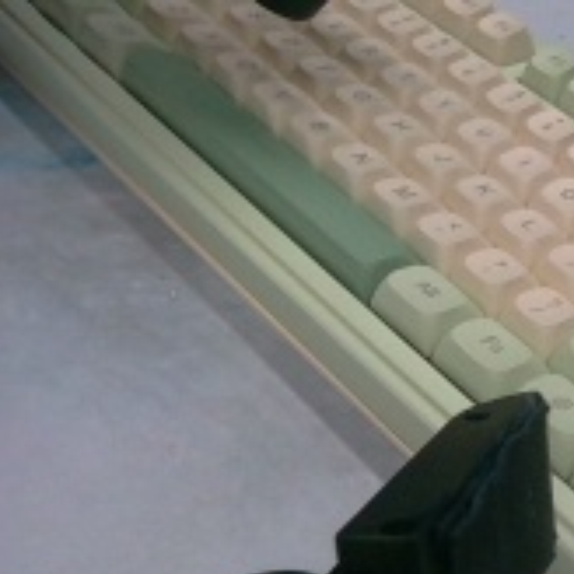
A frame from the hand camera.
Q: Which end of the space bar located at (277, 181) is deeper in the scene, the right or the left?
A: left
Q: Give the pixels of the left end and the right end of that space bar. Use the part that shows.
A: (131, 56) and (393, 281)
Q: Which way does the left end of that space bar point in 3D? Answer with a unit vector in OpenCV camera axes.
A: x=-0.48, y=-0.51, z=0.72
